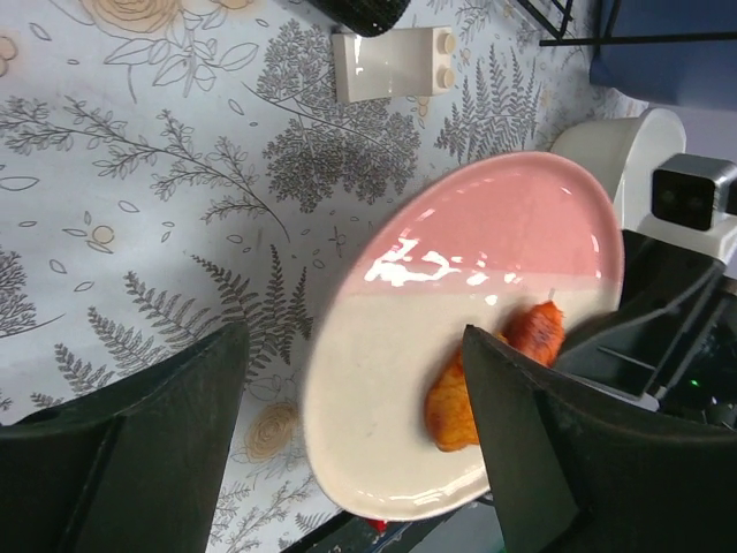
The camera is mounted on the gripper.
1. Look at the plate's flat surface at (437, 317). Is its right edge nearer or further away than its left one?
Further away
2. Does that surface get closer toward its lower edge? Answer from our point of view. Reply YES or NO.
NO
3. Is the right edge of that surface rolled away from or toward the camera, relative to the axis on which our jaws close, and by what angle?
Away by 30°
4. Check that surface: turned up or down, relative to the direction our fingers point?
Up
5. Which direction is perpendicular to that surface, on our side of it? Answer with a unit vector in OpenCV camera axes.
[0.51, 0.34, -0.79]
